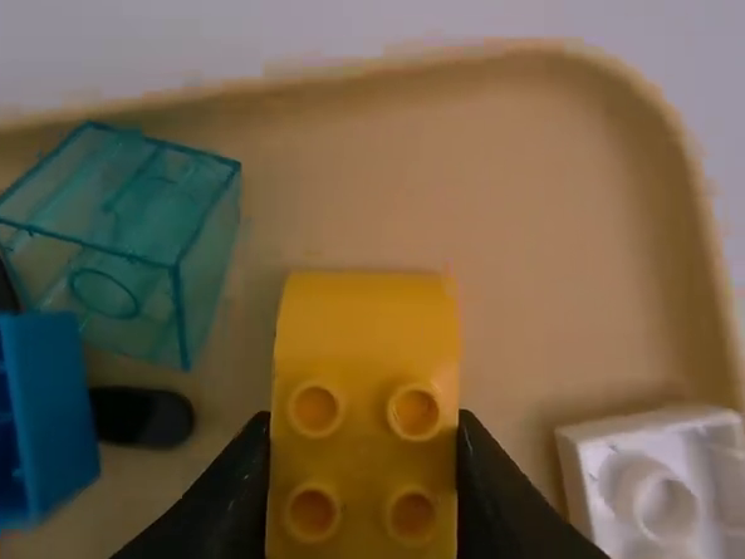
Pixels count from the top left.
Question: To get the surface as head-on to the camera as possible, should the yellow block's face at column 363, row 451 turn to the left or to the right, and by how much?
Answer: Turn it right by 1 degree

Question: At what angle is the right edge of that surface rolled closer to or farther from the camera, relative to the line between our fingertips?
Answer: Closer by 2 degrees

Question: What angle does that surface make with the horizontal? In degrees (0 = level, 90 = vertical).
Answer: 6 degrees

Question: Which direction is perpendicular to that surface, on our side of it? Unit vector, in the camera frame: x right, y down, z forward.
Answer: (0.00, -0.16, -0.99)

